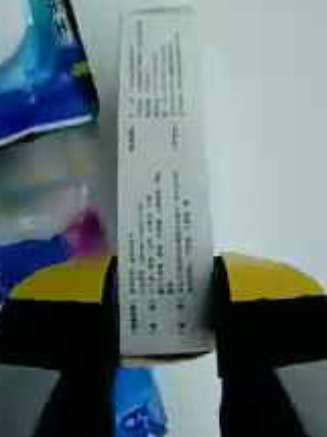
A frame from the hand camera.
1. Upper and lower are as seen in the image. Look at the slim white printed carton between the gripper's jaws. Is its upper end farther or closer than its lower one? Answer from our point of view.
Farther
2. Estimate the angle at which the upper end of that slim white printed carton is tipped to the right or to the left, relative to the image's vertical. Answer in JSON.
{"direction": "none", "degrees": 0}
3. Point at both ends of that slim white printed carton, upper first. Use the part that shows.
(163, 9) and (165, 363)
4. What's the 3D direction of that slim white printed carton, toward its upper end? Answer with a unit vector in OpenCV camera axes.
[0.00, -0.96, 0.28]
